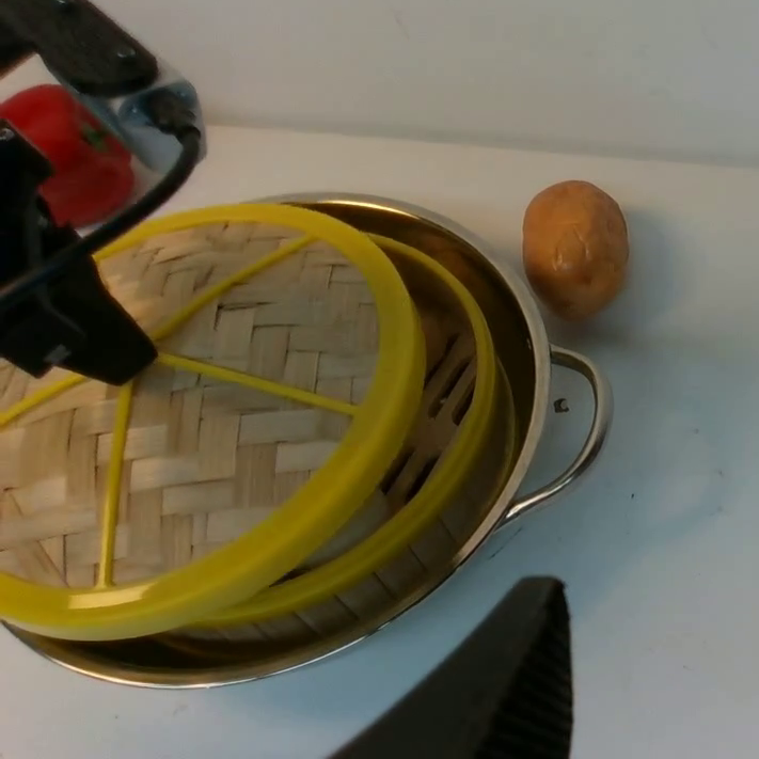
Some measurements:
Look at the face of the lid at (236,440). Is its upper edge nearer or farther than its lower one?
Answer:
farther
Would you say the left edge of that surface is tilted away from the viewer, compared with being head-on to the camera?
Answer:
yes
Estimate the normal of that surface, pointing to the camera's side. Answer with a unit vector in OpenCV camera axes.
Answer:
x=-0.33, y=-0.55, z=-0.77
